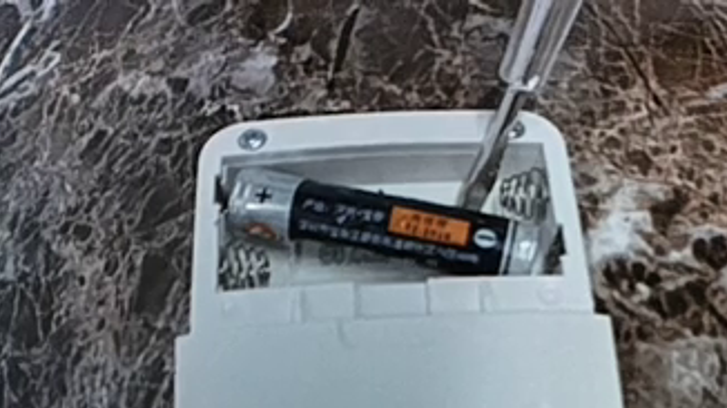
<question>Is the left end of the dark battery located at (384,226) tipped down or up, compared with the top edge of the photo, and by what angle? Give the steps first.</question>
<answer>Ends: left (226,202); right (542,259)
Result: up by 10 degrees</answer>
